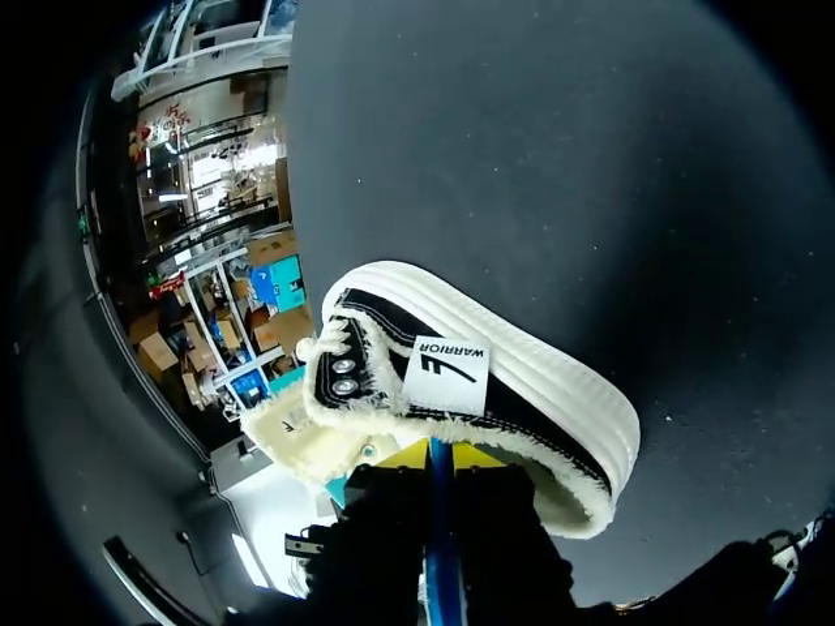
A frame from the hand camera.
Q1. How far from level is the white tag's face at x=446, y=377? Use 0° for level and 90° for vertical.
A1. 79°

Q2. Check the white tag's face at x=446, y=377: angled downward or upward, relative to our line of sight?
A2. up

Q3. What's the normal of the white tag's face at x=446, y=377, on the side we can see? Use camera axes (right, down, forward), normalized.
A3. [-0.14, -0.74, -0.66]

